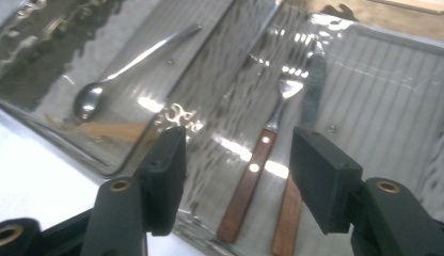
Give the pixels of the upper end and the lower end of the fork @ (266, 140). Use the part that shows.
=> (309, 36) and (224, 241)
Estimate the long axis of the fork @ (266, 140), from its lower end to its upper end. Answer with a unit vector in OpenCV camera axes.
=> [0.42, -0.86, 0.30]
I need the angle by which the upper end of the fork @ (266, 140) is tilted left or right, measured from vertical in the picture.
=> Right by 22°
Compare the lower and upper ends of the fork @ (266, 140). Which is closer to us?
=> Lower
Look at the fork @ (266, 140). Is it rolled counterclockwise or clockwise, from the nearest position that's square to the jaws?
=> Clockwise
